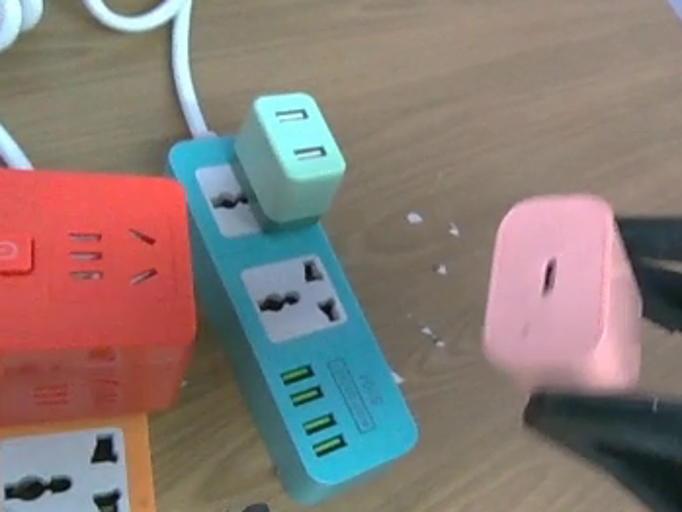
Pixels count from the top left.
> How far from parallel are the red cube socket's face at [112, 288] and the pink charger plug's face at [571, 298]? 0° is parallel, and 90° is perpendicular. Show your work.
Normal (right, down, forward): (0.28, -0.47, -0.84)
Other normal: (-0.38, -0.49, -0.79)
Result: 38°
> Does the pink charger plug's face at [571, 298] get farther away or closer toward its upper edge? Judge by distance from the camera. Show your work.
Normal (right, down, forward): (-0.38, -0.49, -0.79)
Result: farther away
